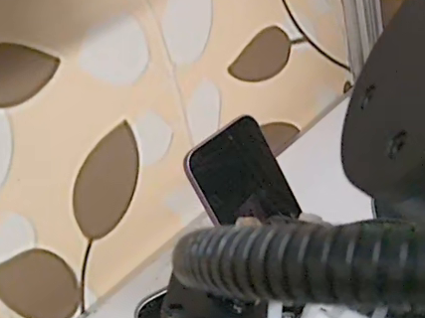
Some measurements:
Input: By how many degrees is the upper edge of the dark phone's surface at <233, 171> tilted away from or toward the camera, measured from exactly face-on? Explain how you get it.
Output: Normal (right, down, forward): x=0.47, y=-0.17, z=-0.87
Result: away from the camera by 10°
